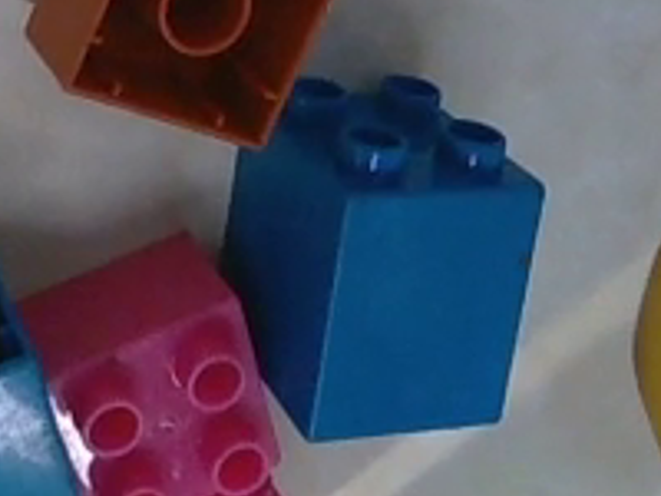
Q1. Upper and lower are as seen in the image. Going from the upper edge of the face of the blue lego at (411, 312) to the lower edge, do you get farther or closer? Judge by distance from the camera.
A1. Farther

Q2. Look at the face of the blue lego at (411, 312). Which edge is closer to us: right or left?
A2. Left

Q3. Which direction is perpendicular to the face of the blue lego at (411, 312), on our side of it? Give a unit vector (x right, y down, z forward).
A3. [0.45, 0.48, -0.75]

